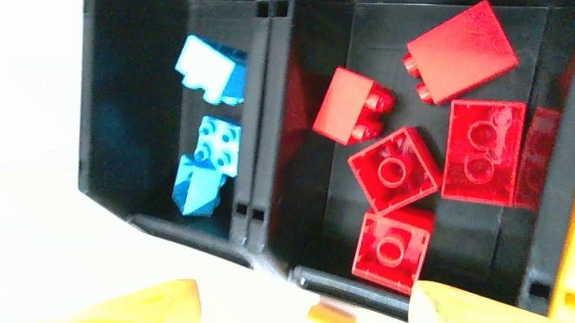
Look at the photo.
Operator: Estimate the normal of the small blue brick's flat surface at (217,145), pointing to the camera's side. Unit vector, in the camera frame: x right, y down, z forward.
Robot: [-0.42, 0.05, -0.91]
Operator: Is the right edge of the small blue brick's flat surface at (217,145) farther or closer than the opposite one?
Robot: closer
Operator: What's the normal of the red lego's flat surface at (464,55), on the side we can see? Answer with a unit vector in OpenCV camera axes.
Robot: [-0.44, 0.09, -0.90]
